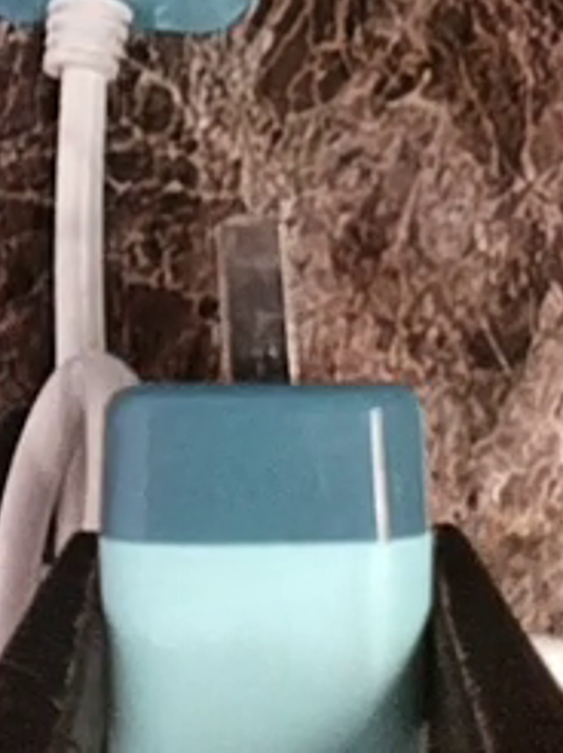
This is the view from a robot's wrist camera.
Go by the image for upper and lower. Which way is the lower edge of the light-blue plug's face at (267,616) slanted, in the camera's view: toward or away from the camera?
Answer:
away
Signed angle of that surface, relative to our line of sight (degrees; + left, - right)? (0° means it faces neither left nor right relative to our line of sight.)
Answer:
0
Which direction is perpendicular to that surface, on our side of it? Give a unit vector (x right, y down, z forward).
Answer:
x=0.01, y=0.12, z=-0.99
